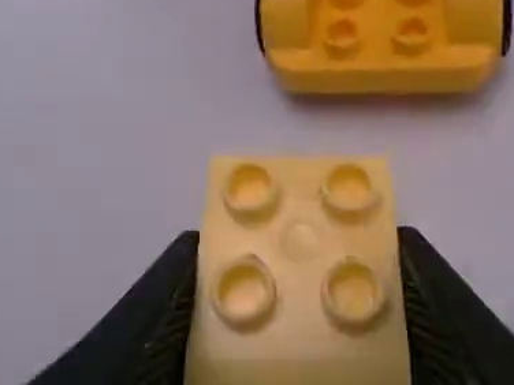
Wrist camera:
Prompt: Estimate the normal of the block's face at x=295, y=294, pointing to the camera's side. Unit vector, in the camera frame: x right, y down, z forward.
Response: [-0.10, -0.35, -0.93]

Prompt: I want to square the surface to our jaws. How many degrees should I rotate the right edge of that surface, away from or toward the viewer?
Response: turn it away from the viewer by 1°

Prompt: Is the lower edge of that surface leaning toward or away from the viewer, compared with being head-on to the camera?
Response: toward the viewer

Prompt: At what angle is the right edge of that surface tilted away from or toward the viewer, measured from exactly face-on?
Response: toward the viewer by 2°

